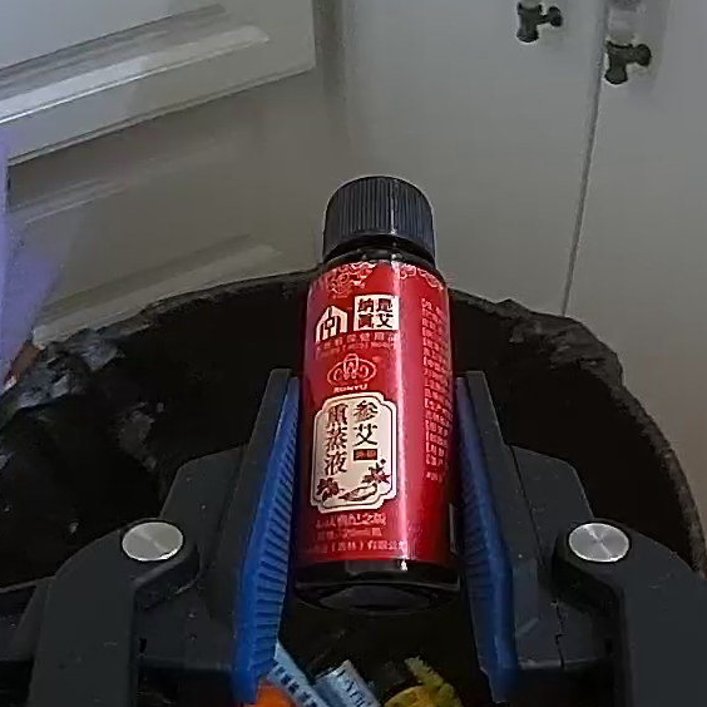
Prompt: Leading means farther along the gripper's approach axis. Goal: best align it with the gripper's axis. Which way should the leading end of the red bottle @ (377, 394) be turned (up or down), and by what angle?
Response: turn it 35 degrees down

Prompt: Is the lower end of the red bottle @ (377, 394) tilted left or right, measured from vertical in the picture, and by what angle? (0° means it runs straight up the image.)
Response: 0 degrees

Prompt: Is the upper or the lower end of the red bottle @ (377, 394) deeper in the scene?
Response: upper

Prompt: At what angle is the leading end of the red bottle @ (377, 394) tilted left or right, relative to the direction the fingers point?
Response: 0 degrees

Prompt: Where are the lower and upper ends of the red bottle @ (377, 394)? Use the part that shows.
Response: (376, 610) and (378, 177)

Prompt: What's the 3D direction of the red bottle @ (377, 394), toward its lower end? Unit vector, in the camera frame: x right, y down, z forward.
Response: (-0.02, 0.88, -0.48)

